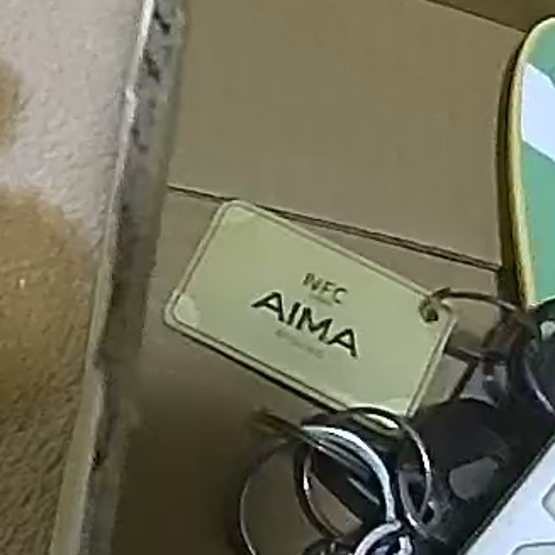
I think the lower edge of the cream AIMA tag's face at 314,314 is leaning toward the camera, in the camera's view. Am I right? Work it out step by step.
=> Normal (right, down, forward): (0.16, -0.44, -0.88)
Result: Yes.
